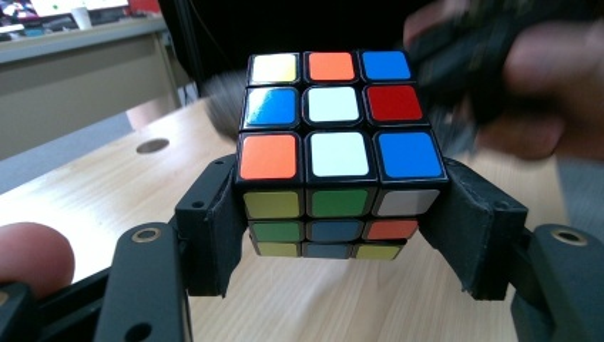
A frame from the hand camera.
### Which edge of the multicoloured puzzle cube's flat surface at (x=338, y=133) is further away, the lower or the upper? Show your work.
Normal (right, down, forward): x=-0.03, y=-0.51, z=-0.86
Result: upper

